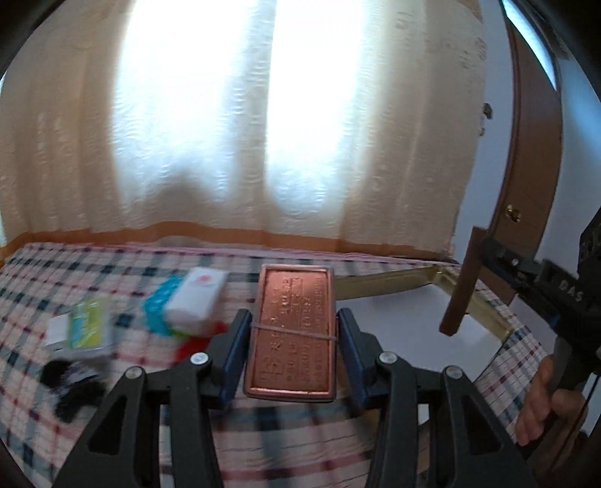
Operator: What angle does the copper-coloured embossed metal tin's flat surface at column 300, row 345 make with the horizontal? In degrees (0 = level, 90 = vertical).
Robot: 23 degrees.
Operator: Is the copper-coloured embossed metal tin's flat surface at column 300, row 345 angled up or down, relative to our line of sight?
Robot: Up.
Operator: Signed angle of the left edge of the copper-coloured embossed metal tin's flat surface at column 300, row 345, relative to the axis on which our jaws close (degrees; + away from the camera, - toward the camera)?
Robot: 2
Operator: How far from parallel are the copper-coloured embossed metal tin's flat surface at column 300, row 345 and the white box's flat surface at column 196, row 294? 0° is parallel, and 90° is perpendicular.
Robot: 25 degrees.
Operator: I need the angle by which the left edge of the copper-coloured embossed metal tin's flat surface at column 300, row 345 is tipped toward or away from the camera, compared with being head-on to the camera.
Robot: 0 degrees.
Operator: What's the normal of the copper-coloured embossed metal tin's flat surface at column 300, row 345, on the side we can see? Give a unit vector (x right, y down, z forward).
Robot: (0.00, -0.66, -0.75)
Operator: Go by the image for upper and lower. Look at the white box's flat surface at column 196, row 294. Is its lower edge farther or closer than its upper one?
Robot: Closer.
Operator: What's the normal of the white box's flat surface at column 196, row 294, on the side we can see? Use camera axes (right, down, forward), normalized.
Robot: (0.19, -0.88, -0.44)
